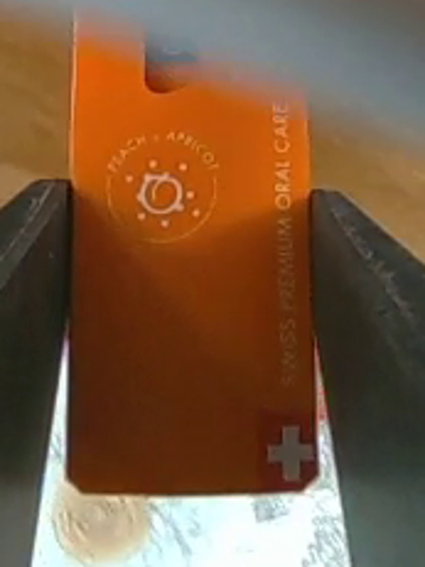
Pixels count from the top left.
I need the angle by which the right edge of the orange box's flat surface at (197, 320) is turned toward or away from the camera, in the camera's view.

2 deg toward the camera

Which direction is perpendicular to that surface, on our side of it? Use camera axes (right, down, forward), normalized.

(-0.02, -0.09, -1.00)

